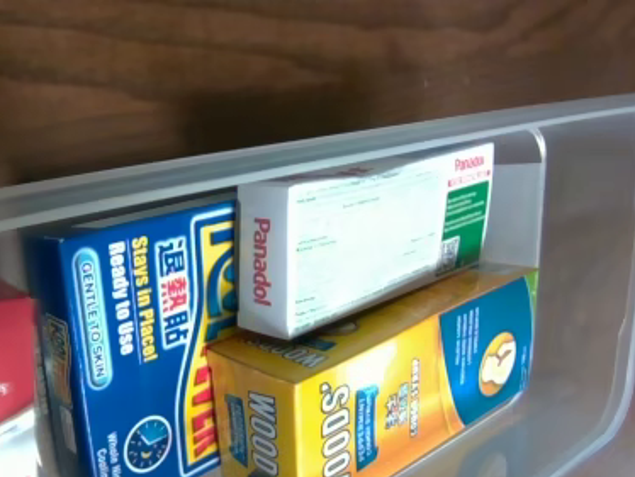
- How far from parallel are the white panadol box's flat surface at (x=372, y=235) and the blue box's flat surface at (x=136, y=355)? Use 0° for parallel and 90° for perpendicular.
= 1°
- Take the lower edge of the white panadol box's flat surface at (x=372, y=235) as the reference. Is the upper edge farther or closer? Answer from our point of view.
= Closer
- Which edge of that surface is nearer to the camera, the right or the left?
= The left edge
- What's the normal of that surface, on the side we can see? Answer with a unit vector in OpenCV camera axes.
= x=0.78, y=0.14, z=-0.62
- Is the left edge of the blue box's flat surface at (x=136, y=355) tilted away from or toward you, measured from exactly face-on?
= Toward me
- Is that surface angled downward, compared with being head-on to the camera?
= Yes
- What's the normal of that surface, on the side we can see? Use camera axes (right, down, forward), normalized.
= x=0.78, y=0.13, z=-0.61
